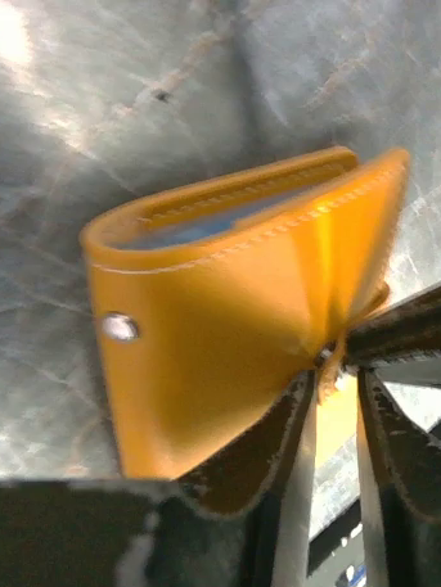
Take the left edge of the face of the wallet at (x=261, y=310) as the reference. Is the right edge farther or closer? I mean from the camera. farther
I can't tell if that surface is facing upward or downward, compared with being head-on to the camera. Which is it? down
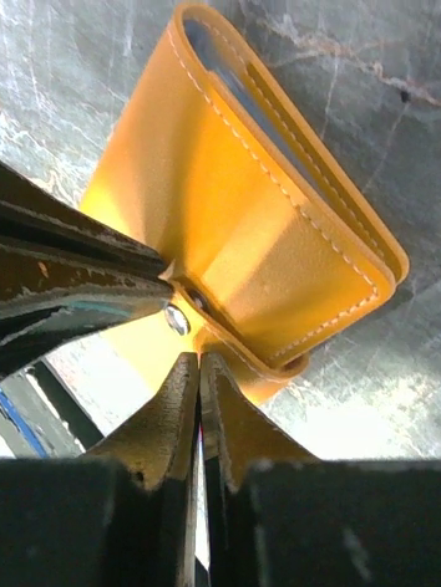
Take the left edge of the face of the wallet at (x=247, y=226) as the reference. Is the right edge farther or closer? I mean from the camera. closer
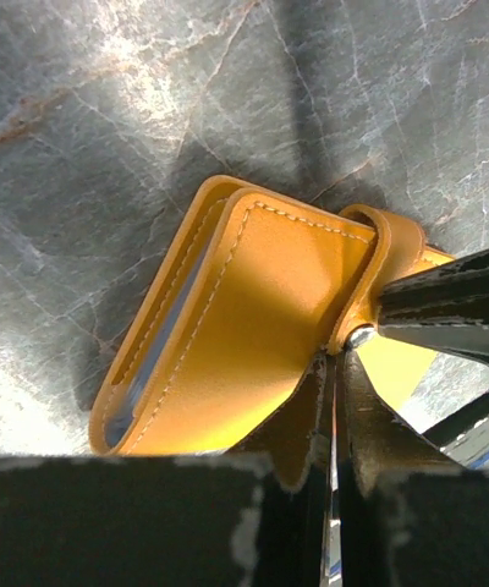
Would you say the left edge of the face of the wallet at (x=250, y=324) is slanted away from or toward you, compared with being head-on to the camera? toward
